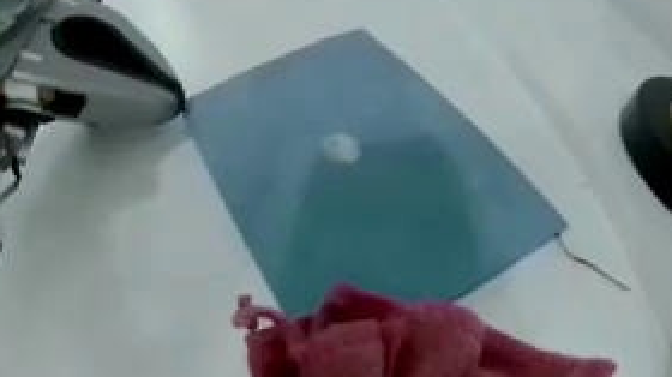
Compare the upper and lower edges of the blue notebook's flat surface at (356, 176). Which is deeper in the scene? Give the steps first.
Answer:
Normal (right, down, forward): (-0.11, -0.62, -0.77)
Result: The upper edge.
